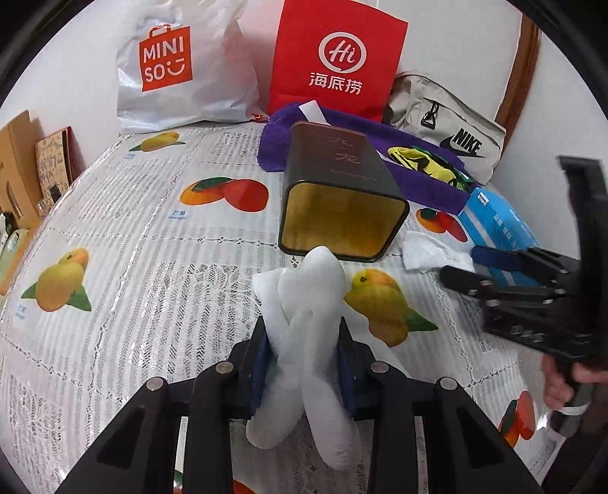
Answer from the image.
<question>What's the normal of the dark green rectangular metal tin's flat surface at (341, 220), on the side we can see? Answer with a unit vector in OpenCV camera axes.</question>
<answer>x=0.02, y=0.73, z=-0.69</answer>
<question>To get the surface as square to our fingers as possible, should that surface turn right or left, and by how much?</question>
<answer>0 degrees.</answer>
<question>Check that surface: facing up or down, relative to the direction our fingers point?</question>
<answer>Down.</answer>
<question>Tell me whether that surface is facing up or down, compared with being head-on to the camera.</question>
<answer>Down.</answer>
